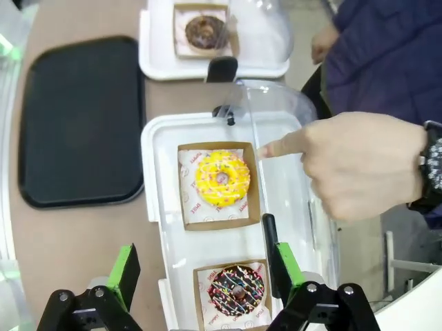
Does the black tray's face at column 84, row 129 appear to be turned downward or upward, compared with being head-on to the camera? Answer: up
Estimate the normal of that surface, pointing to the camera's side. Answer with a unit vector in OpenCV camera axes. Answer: [0.19, -0.18, -0.97]
